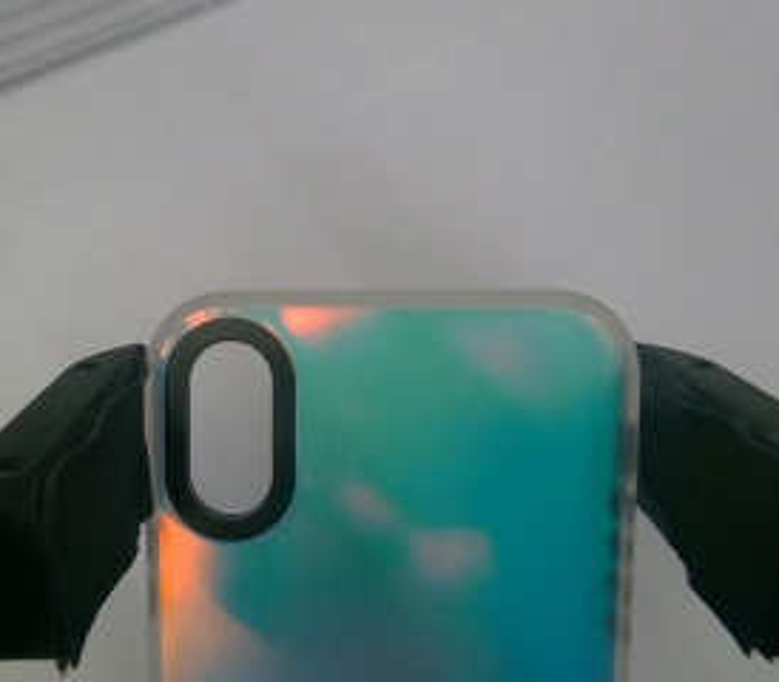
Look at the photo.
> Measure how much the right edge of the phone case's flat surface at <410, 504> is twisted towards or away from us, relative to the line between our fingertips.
towards by 2 degrees
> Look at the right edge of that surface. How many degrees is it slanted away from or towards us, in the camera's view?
away by 6 degrees
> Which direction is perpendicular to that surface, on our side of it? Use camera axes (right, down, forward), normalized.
x=0.08, y=0.07, z=-0.99
